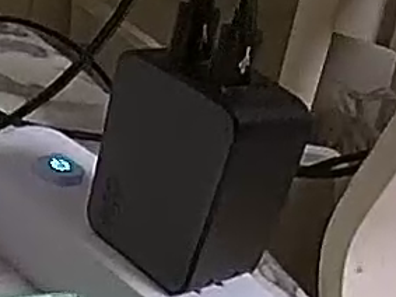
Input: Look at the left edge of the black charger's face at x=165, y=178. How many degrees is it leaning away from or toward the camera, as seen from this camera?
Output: away from the camera by 40°
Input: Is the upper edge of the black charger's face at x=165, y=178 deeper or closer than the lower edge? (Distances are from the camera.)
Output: closer
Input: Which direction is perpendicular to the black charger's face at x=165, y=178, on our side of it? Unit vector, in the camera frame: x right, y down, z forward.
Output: x=-0.60, y=0.17, z=-0.78
